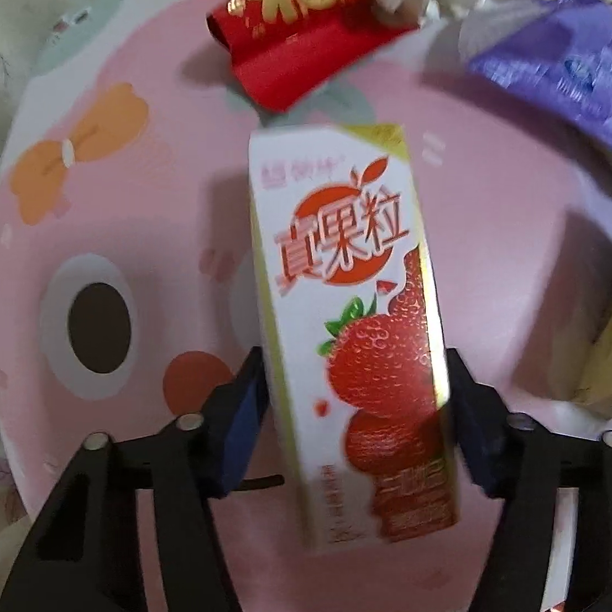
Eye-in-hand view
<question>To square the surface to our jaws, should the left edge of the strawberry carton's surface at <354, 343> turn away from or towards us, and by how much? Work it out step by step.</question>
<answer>Normal (right, down, forward): [-0.05, -0.06, -1.00]
Line between the fingertips: [0.99, 0.01, -0.12]
Result: Turn it away from us by 4°.</answer>
